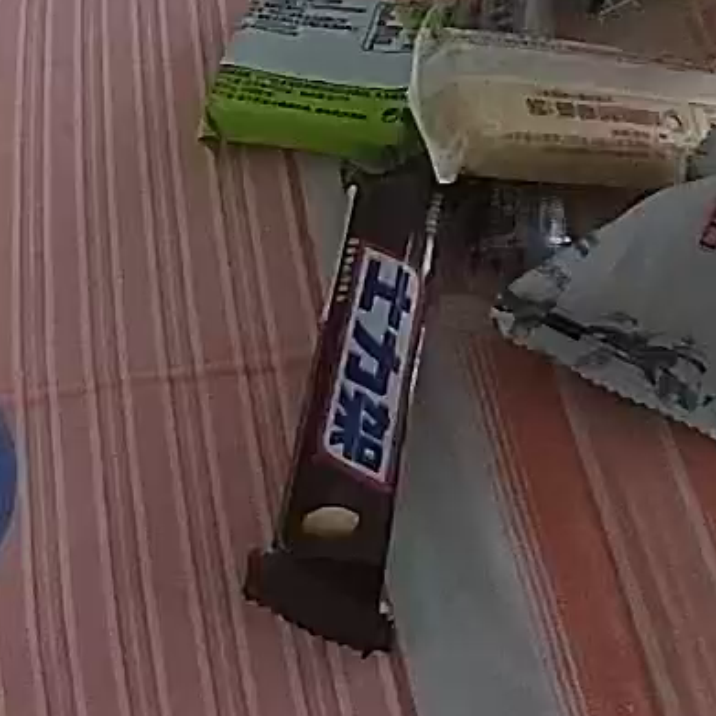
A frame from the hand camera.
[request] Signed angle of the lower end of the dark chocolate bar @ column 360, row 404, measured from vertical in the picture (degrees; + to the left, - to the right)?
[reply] 11
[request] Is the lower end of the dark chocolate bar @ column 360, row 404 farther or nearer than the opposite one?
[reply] Nearer.
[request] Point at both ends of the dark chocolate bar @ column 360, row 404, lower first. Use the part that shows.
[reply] column 313, row 643 and column 409, row 163
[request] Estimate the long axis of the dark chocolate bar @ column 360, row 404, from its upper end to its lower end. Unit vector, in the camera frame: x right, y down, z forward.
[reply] x=-0.19, y=0.91, z=-0.38
